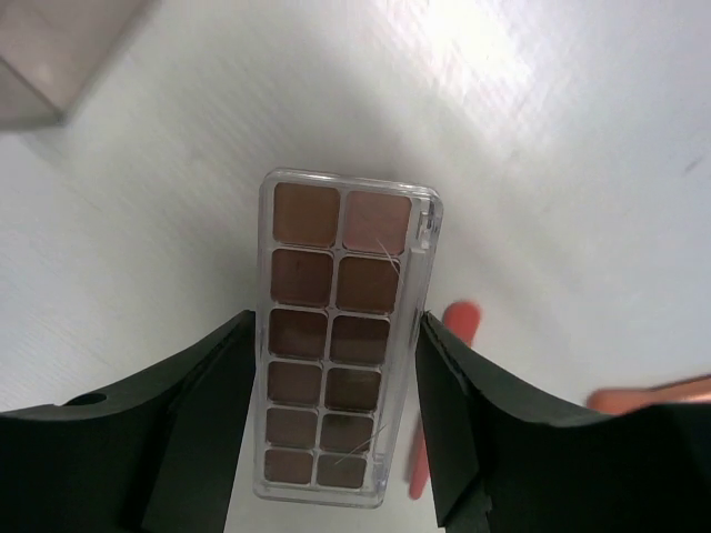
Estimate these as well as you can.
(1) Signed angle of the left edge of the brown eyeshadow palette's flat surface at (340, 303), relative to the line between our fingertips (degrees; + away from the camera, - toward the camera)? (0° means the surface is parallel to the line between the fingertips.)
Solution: 1
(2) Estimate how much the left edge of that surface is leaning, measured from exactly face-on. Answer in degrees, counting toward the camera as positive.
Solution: -3
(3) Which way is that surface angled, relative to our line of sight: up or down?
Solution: Down.
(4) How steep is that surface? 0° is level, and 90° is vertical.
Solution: 4°.
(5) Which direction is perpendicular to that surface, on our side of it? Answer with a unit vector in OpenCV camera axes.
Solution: (-0.02, 0.32, -0.95)
